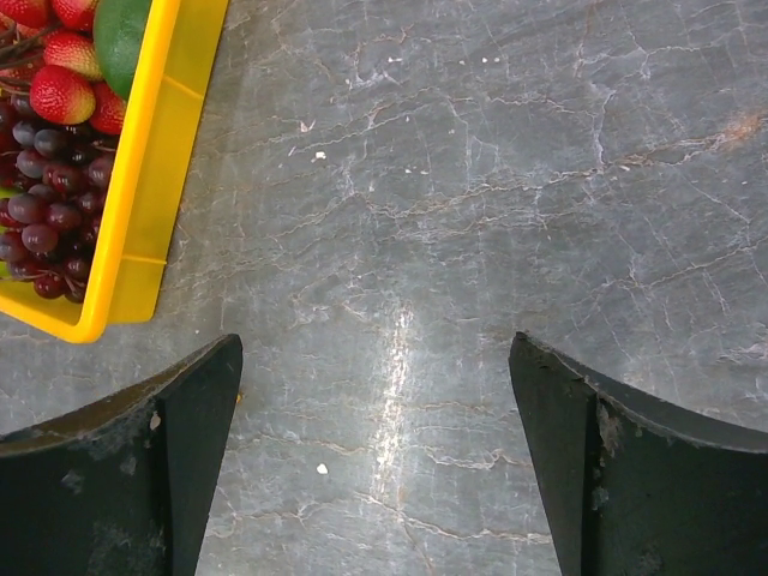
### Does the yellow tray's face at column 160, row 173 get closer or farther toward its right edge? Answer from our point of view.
Farther.

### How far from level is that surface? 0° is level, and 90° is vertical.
80°.

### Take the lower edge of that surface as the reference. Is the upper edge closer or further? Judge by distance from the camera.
Closer.

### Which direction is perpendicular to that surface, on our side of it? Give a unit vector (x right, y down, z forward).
(0.95, 0.24, -0.22)

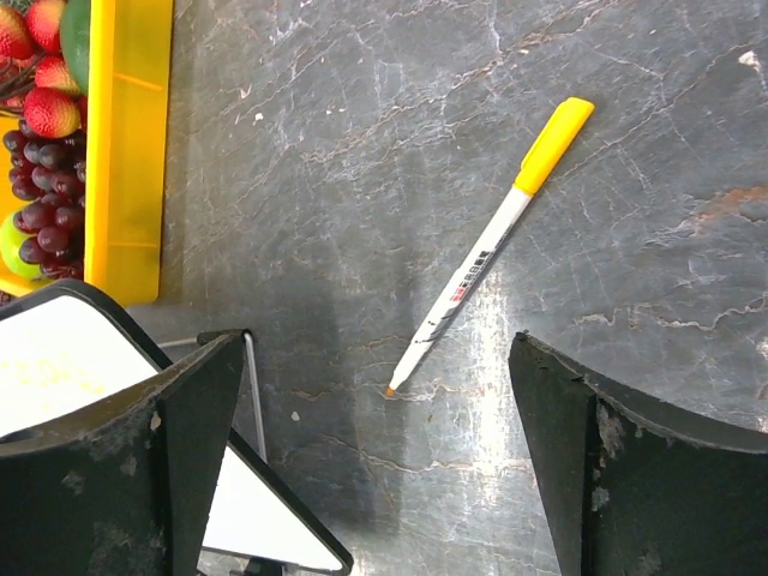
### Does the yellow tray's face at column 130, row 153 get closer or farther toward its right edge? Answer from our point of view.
Farther.

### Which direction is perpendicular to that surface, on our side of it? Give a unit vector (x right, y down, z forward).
(0.91, 0.13, -0.40)

